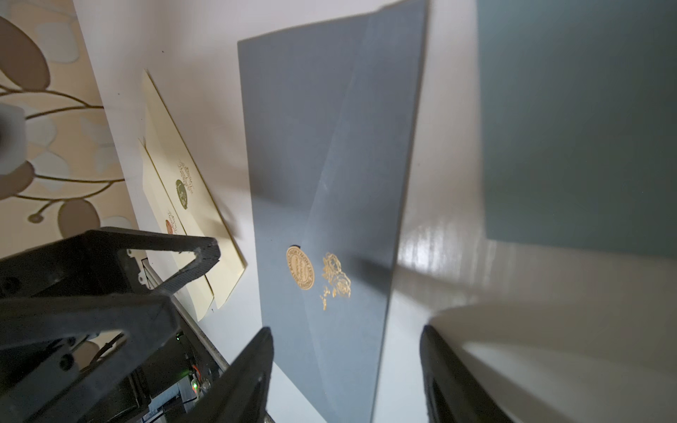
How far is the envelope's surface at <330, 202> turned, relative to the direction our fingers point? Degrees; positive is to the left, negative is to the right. 38
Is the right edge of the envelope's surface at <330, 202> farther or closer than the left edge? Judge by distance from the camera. Closer
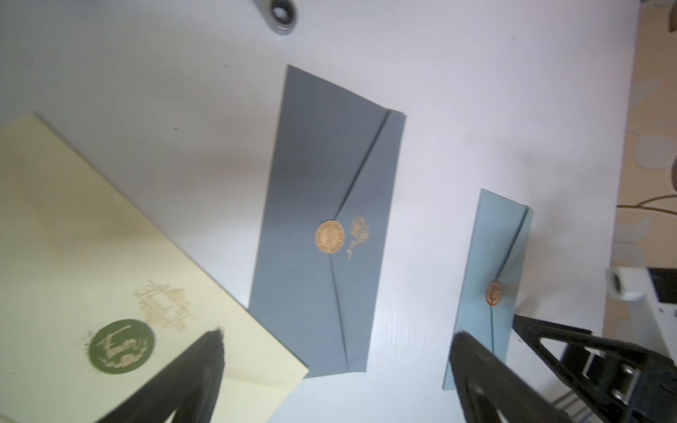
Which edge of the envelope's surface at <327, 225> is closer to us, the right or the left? The left edge
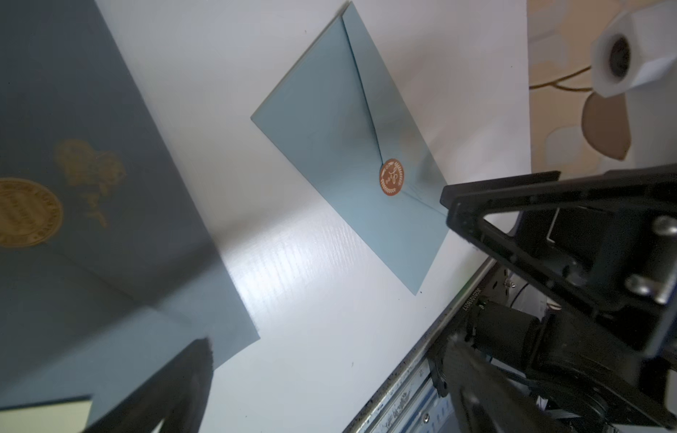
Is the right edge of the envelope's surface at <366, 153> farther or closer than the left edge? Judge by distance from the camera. Farther
